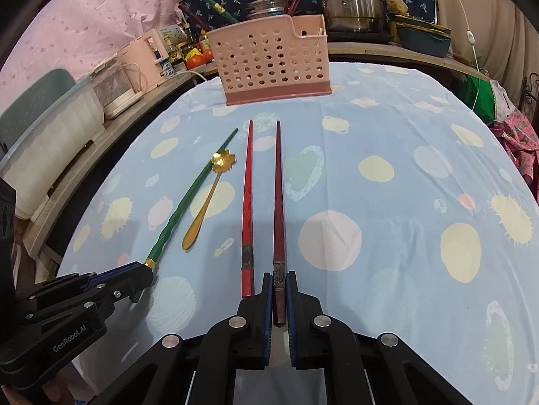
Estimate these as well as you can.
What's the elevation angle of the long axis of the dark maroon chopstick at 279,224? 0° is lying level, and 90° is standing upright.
4°.
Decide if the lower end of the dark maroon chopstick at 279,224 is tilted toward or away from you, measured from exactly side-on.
Toward me.
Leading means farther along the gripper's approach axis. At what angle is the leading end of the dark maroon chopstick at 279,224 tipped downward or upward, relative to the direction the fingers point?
Upward by 36°.
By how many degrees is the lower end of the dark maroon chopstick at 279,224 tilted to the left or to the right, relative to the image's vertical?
0°.
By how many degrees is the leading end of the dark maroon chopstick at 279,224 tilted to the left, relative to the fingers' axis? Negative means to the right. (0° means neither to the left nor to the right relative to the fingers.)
1
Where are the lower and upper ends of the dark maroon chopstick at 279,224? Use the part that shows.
280,327 and 278,121
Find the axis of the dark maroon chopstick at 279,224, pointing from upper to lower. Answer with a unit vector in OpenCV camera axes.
(-0.02, 0.70, -0.71)
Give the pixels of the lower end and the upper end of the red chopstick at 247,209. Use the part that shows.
248,298 and 251,120
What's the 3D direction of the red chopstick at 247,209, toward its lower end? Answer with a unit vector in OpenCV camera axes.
(0.05, 0.73, -0.68)
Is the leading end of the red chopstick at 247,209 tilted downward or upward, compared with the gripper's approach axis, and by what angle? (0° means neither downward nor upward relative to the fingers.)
Upward by 38°.
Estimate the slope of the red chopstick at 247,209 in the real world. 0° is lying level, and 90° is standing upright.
1°.
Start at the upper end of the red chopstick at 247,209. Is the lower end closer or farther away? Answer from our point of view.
Closer.
